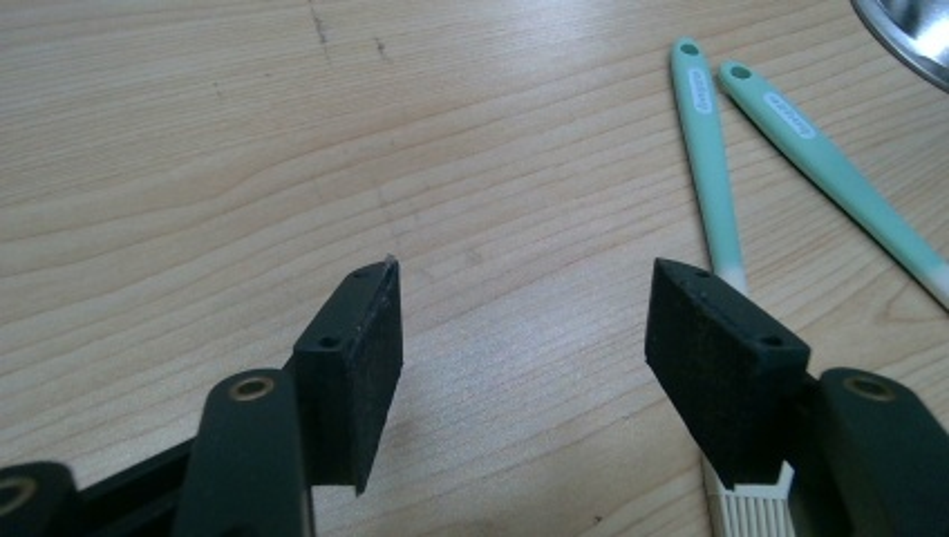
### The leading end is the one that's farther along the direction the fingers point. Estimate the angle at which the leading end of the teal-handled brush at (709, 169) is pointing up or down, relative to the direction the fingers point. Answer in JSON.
{"direction": "up", "degrees": 46}

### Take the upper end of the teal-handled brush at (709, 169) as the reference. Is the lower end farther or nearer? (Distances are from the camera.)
nearer

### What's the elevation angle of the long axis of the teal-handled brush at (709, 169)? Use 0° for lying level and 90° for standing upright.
1°

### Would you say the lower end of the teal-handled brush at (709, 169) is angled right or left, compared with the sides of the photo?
right

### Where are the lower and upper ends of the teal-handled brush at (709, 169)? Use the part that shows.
(731, 296) and (684, 38)

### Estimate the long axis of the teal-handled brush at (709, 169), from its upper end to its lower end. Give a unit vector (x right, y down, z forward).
[-0.06, 0.90, -0.42]

